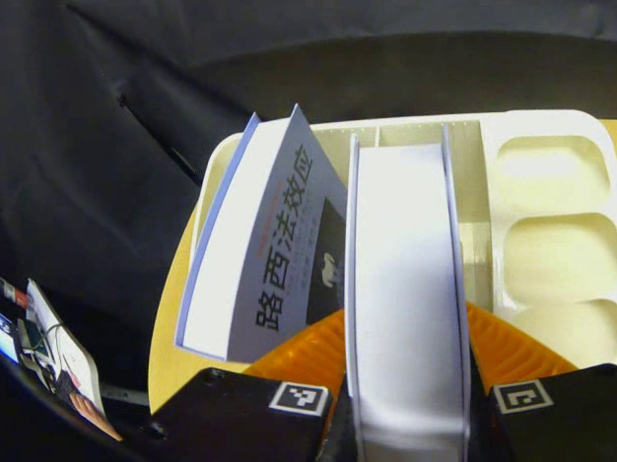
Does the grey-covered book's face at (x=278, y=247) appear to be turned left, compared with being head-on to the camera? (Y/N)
N
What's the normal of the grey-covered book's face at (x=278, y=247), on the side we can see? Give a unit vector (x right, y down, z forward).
[0.89, -0.02, -0.45]
